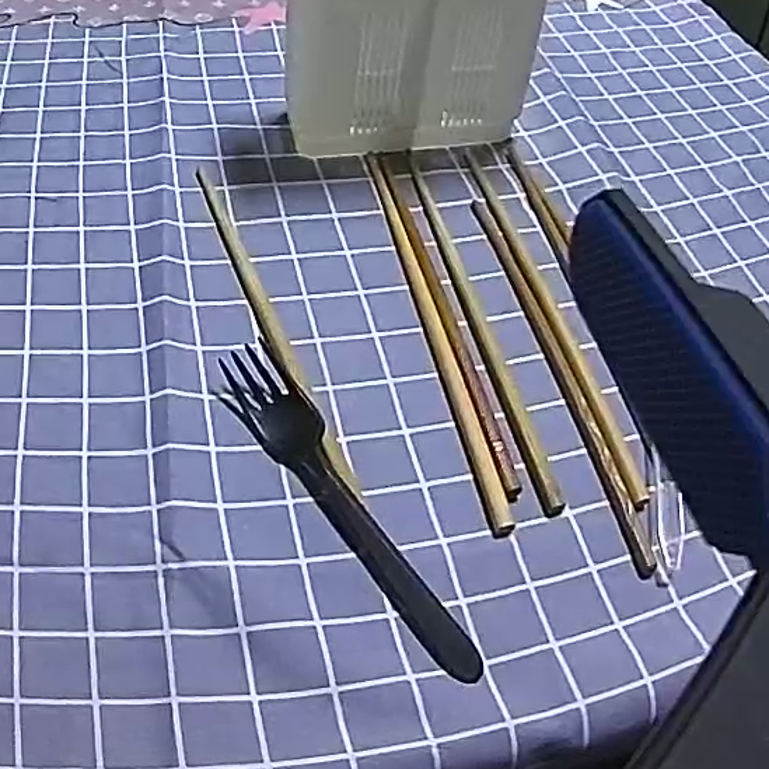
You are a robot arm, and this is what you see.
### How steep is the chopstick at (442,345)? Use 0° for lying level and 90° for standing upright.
0 degrees

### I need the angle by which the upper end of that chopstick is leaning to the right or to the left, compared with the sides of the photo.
Left by 19 degrees

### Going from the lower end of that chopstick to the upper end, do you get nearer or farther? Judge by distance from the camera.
Farther

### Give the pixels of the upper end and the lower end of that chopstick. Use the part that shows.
(374,155) and (505,534)

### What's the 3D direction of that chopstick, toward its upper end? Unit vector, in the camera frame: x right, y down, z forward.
x=-0.22, y=-0.80, z=0.56

